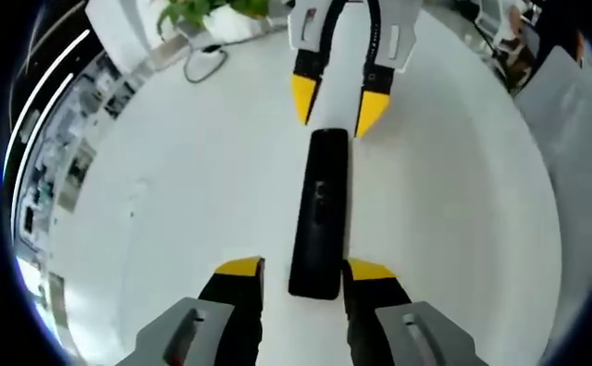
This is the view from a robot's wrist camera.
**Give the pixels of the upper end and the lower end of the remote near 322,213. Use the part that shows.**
328,127 and 313,298

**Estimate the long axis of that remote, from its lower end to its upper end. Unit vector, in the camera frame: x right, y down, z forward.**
(0.13, -0.92, 0.38)

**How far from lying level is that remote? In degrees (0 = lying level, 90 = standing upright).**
2°

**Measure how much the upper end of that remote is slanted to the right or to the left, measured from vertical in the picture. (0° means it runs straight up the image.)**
to the right by 5°

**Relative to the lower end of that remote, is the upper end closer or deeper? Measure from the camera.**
deeper

